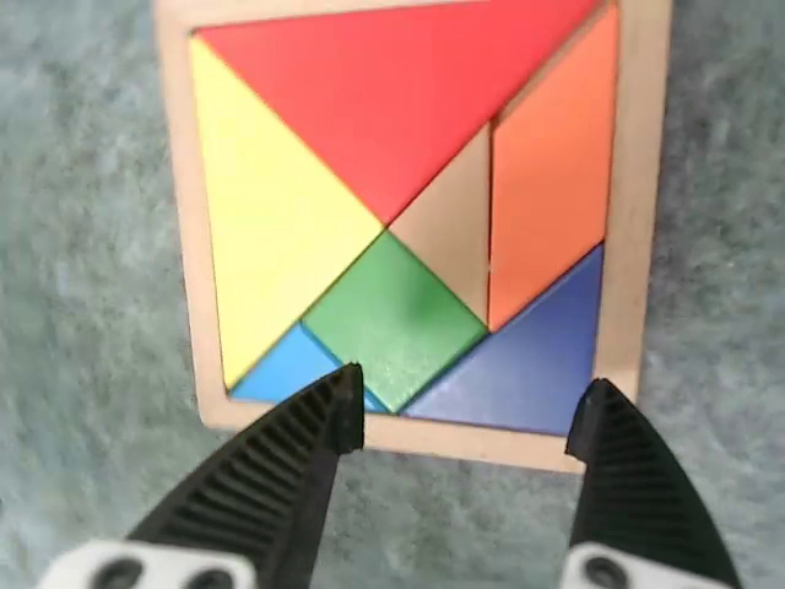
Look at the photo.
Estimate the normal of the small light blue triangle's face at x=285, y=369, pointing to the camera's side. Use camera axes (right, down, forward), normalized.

[-0.34, 0.21, -0.92]

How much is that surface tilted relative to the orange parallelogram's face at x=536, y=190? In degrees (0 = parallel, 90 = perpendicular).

2°

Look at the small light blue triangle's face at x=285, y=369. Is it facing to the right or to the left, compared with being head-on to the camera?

Left

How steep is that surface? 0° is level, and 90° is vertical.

2°

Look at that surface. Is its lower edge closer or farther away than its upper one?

Farther away

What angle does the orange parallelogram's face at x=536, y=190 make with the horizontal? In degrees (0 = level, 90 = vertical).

1°

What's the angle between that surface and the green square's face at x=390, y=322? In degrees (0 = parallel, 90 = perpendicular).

2°

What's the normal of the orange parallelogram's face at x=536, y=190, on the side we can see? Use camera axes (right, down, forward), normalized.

[-0.34, 0.24, -0.91]

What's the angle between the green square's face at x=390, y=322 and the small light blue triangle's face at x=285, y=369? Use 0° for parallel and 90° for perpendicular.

1°

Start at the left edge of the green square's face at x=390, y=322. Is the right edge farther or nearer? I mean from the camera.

Nearer

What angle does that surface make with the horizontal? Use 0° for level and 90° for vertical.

1°

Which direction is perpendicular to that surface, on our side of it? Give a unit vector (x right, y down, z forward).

[-0.32, 0.22, -0.92]

